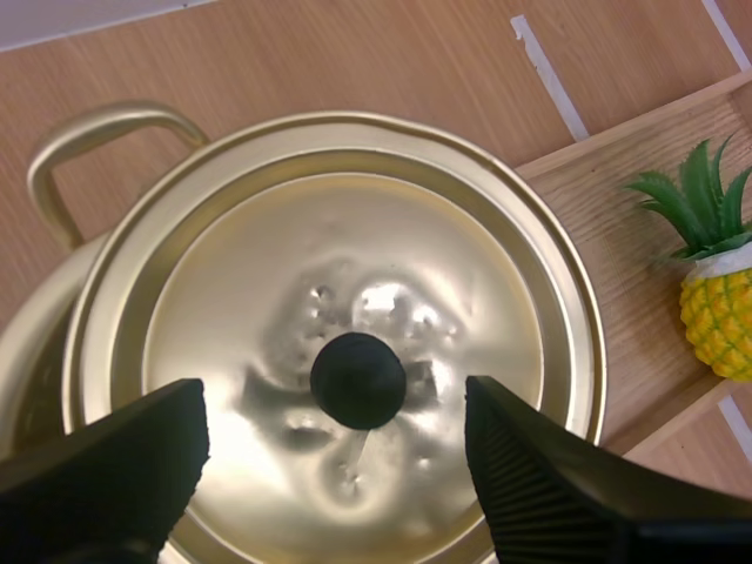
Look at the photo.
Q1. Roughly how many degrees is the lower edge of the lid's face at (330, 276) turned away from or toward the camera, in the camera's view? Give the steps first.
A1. Normal (right, down, forward): (0.19, -0.16, -0.97)
Result: 10° toward the camera

